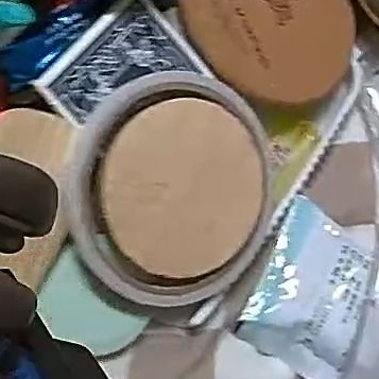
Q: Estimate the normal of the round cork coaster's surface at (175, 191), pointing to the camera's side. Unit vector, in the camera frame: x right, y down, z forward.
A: x=0.35, y=0.04, z=-0.94
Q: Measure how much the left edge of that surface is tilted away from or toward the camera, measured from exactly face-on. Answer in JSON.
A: {"direction": "toward", "degrees": 19}
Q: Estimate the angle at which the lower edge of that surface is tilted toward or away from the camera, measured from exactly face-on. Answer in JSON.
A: {"direction": "away", "degrees": 2}
